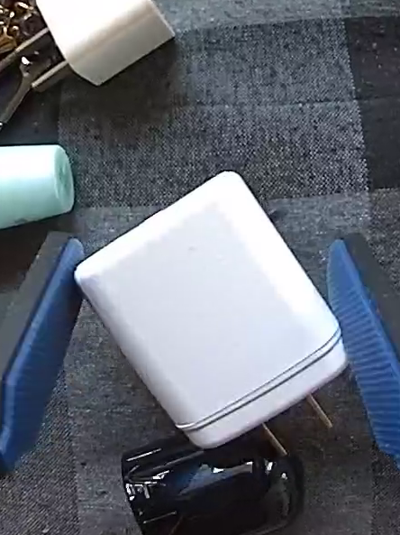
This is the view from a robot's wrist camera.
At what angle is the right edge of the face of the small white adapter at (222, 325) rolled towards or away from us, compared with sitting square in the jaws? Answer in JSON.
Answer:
{"direction": "towards", "degrees": 3}
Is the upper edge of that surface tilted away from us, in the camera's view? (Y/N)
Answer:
N
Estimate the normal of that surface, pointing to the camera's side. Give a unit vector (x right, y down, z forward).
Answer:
(-0.06, 0.10, -0.99)
